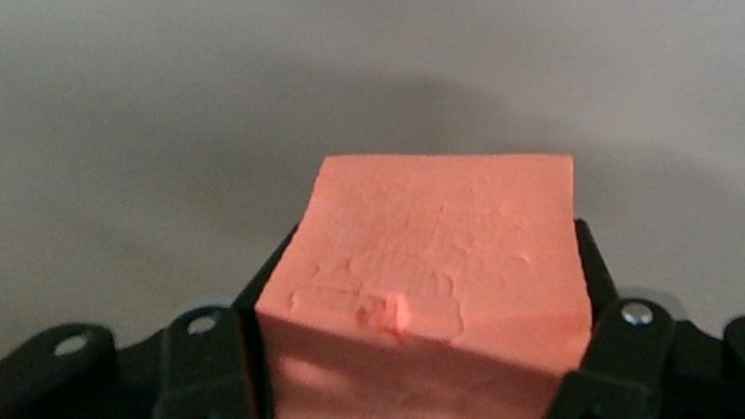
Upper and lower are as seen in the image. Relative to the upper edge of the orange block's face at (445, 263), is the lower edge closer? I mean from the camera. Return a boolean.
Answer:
true
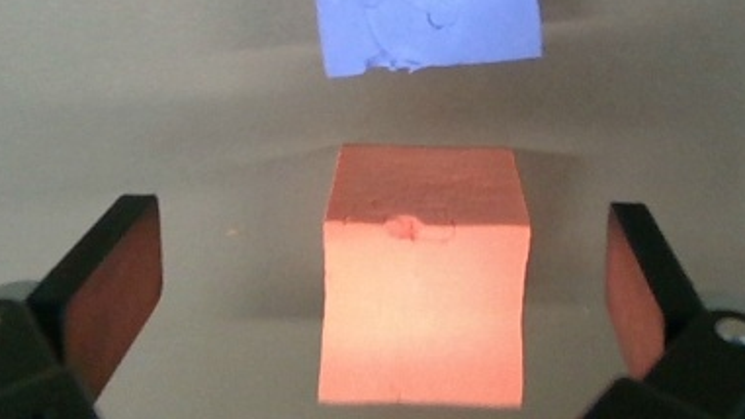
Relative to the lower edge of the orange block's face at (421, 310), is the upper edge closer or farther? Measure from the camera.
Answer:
closer
